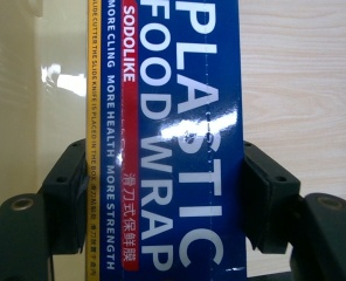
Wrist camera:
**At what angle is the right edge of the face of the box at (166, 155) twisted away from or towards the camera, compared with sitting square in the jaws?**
4° away

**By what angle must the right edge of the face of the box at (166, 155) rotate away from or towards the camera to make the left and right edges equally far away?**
turn it 11° towards the camera

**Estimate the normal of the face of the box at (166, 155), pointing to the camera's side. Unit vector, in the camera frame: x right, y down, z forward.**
(0.21, -0.09, -0.97)

